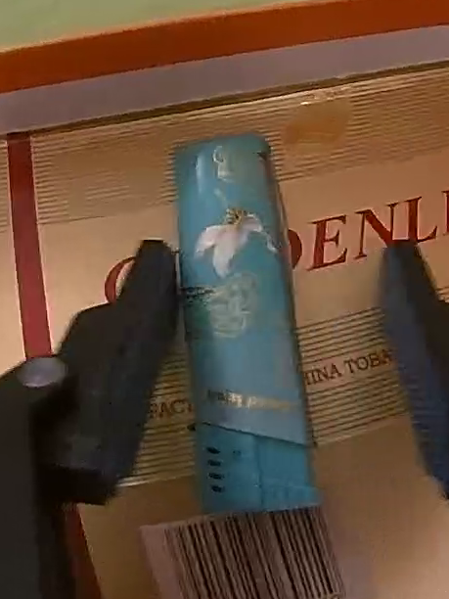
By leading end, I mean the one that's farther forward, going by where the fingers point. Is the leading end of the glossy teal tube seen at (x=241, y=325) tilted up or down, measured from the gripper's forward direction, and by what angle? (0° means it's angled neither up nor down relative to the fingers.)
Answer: Up by 40 degrees.
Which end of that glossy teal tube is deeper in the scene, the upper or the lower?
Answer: The upper end.
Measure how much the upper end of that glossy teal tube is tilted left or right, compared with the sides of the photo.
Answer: Left by 6 degrees.
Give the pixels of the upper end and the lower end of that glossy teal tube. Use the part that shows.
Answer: (x=224, y=134) and (x=263, y=513)
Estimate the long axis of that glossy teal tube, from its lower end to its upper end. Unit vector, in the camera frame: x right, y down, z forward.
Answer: (-0.08, -0.96, 0.28)
